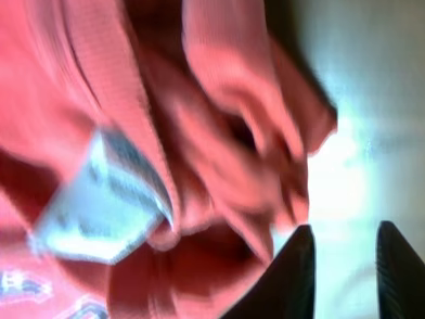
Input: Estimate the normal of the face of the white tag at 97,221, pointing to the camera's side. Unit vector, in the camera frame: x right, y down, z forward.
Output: (-0.26, 0.38, -0.89)
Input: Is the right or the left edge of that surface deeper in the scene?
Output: Left
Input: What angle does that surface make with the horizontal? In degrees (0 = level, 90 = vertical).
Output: 13°
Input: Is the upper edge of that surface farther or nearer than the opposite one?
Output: Nearer
